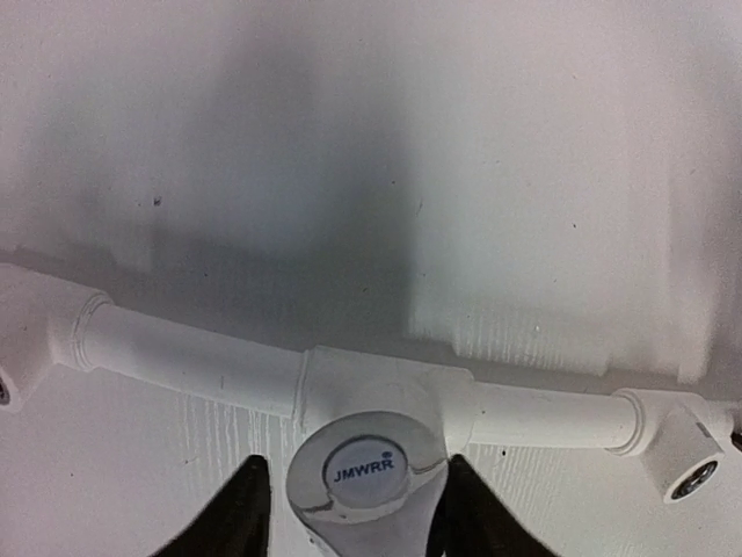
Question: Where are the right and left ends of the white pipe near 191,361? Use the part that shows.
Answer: 297,390 and 86,326

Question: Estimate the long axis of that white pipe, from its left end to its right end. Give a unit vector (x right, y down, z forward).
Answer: (0.97, 0.23, 0.10)

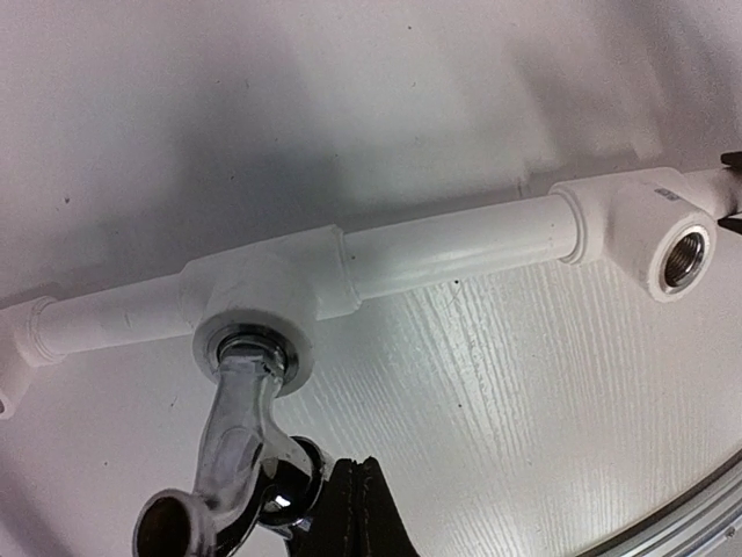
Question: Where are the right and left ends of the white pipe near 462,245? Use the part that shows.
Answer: 575,220 and 349,271

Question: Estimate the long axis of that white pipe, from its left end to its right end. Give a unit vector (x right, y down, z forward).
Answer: (0.98, -0.22, -0.04)

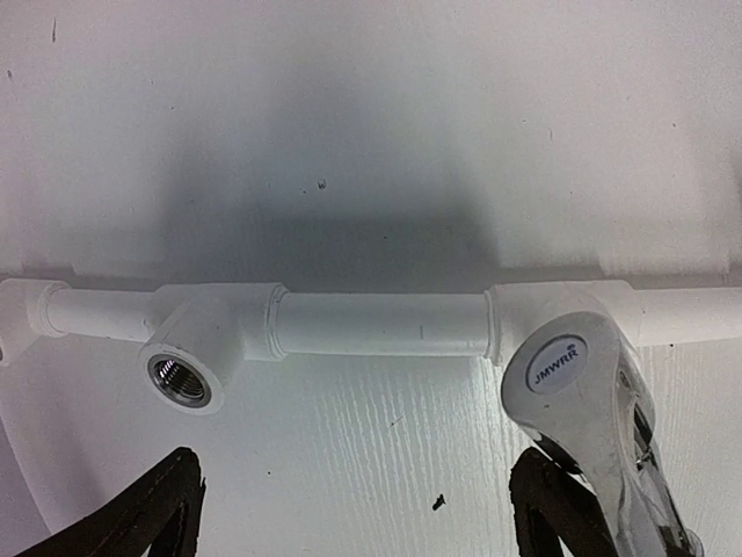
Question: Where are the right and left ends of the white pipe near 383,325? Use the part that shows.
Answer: 490,327 and 276,321

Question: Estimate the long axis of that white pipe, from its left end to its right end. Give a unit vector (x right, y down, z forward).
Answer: (0.99, 0.01, -0.13)

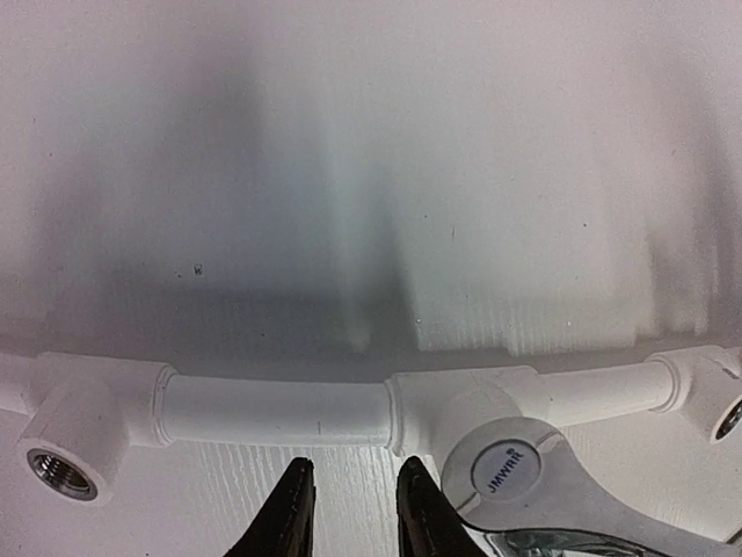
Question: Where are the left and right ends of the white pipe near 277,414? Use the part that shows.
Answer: 163,405 and 391,416

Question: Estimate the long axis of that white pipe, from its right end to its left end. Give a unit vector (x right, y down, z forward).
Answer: (-0.99, -0.03, -0.13)

